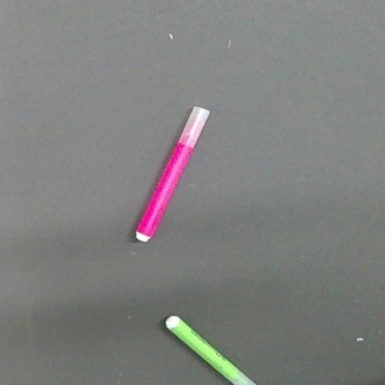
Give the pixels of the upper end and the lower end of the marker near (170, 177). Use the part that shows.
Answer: (202, 108) and (140, 241)
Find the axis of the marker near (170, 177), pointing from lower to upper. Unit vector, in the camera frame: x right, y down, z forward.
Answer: [0.39, -0.92, 0.06]
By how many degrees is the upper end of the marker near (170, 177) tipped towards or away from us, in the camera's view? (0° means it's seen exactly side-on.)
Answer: away by 4°
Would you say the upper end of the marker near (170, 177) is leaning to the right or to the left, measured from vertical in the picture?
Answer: right
